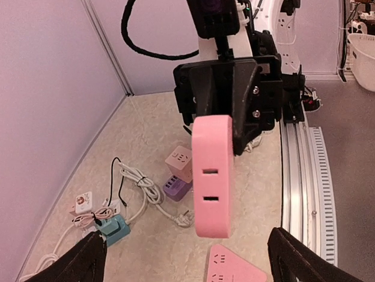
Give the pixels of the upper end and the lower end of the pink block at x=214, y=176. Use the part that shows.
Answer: x=212, y=115 and x=214, y=237
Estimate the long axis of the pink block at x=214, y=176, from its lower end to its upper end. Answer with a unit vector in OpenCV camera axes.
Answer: (-0.04, -1.00, -0.06)
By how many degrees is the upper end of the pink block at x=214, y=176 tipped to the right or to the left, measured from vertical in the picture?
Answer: To the left by 1°.
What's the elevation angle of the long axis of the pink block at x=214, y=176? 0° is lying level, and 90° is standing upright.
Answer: 48°.
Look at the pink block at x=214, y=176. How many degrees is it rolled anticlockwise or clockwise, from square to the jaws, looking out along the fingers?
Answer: Anticlockwise by 1°.
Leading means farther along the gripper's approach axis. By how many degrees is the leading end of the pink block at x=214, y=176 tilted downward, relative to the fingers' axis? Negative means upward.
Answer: -67
